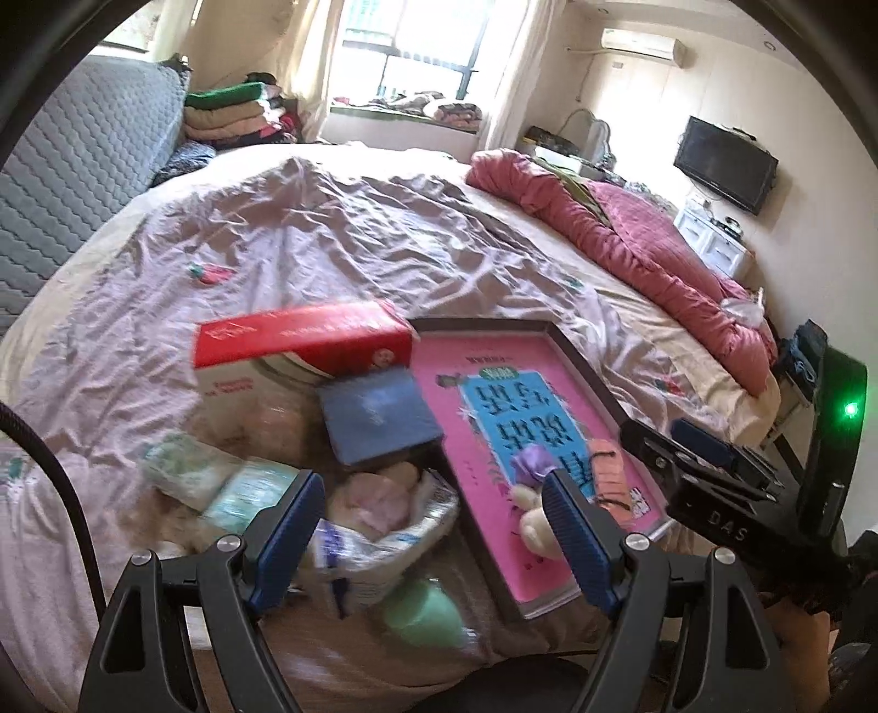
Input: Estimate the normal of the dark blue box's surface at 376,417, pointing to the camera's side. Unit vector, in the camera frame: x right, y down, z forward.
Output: (0.17, -0.73, -0.66)
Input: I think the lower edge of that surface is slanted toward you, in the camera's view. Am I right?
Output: Yes
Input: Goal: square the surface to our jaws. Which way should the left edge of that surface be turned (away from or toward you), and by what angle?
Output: Turn it 9° away from me
